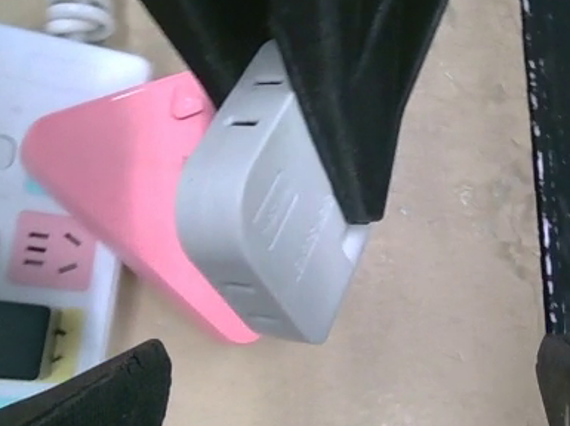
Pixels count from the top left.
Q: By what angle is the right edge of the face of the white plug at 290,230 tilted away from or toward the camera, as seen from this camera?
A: 52 deg away
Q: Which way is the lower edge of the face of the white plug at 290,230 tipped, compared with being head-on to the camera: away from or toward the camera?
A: away
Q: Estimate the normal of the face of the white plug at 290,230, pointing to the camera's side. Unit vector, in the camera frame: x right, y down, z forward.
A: x=0.78, y=0.10, z=-0.62
